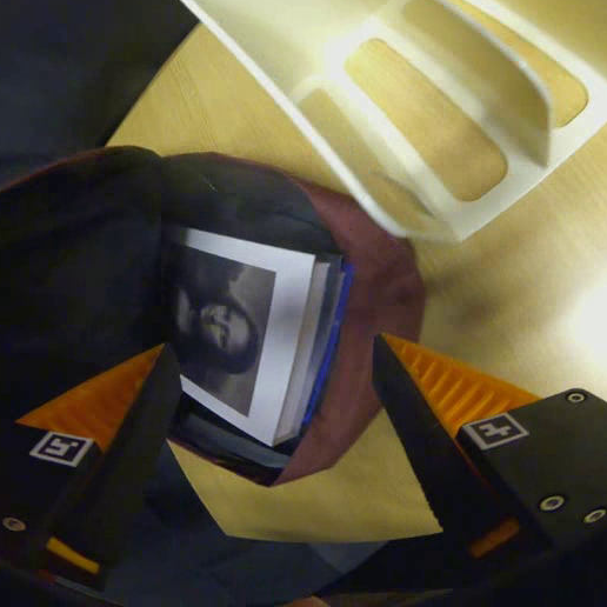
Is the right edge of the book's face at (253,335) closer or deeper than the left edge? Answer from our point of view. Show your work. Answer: Normal (right, down, forward): [-0.59, 0.12, -0.80]
Result: closer
